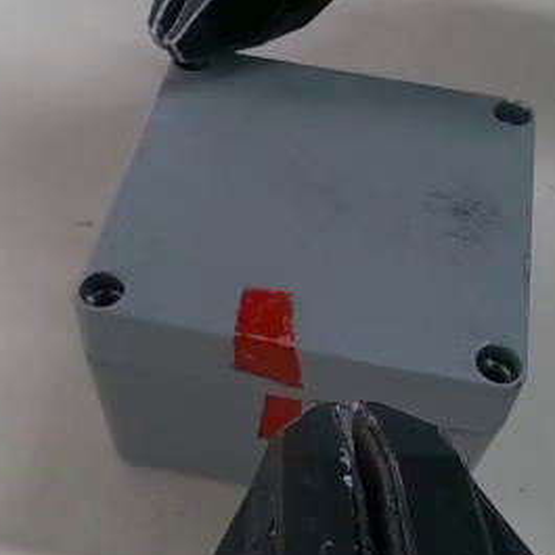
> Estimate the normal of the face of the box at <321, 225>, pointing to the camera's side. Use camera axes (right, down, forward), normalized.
(0.06, -0.63, -0.78)
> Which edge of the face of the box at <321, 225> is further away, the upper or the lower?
upper
